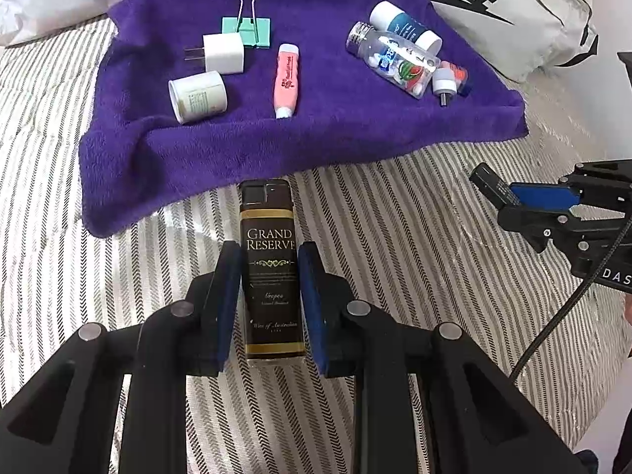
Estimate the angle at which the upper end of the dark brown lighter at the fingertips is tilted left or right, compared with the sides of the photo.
Left by 4 degrees
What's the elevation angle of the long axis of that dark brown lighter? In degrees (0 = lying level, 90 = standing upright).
3 degrees
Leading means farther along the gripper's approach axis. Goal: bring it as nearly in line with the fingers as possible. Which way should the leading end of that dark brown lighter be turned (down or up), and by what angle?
Turn it down by 45 degrees
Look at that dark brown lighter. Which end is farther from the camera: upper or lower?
The upper end
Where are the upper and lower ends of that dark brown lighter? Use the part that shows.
(264, 179) and (277, 359)
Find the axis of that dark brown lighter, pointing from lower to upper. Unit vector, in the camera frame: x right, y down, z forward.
x=-0.12, y=-0.95, z=0.28
